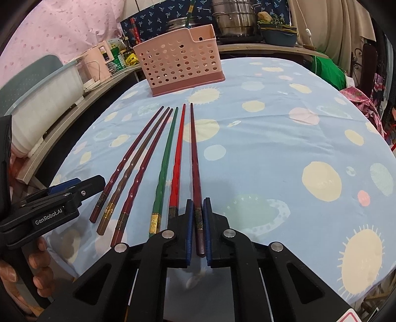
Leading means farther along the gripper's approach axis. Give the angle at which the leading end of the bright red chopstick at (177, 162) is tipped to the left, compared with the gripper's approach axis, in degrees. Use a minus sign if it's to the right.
1
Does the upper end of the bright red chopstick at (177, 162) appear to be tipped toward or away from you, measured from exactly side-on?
Away from me
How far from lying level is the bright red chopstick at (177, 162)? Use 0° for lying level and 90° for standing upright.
1 degree
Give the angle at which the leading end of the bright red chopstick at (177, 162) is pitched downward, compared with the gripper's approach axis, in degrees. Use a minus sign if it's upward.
-34
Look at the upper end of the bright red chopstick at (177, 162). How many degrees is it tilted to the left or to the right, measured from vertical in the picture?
6 degrees to the right
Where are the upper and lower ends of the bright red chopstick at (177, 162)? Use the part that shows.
(184, 103) and (172, 221)
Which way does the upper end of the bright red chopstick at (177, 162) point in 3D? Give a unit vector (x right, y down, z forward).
(-0.01, -0.72, 0.69)
